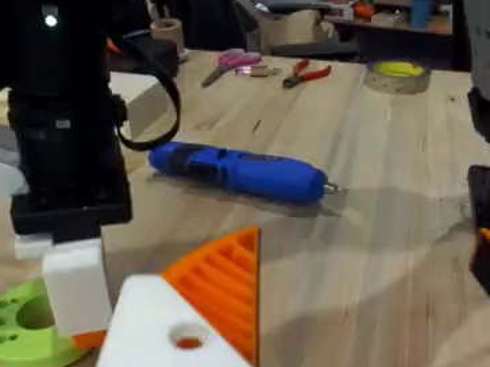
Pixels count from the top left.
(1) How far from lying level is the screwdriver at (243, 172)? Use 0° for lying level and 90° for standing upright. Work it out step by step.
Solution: Ends: right (337, 192); left (149, 151)
Axis, left to right (right, down, forward): (0.89, 0.20, -0.40)
Up: (-0.01, -0.86, -0.51)
Result: 2 deg
